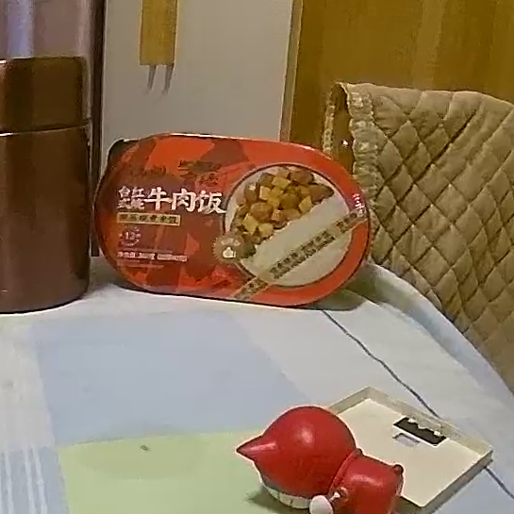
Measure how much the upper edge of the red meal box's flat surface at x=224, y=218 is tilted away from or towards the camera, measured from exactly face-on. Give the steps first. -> Normal (right, down, forward): (-0.05, -0.01, -1.00)
Result: away by 4 degrees
